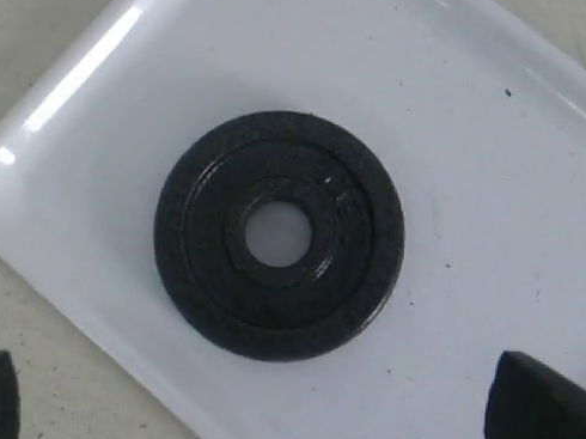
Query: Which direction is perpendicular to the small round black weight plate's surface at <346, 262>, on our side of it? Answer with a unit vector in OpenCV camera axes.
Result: (0.02, -0.15, -0.99)
